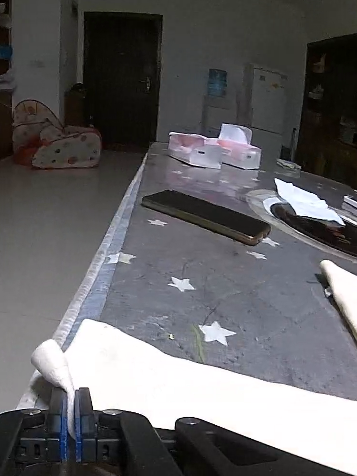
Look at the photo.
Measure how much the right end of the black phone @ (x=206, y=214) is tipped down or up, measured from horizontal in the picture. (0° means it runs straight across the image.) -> 21 deg down
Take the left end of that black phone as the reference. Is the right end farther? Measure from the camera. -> no
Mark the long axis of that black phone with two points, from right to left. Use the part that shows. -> (x=267, y=239) and (x=143, y=193)
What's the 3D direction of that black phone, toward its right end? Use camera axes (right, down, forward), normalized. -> (0.84, 0.33, -0.44)
